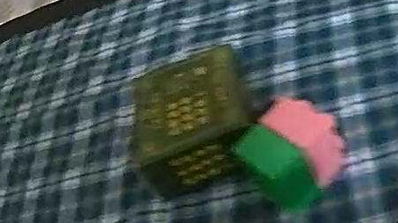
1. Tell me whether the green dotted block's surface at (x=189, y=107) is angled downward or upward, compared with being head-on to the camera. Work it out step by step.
Normal (right, down, forward): [-0.39, -0.64, -0.66]
Result: up
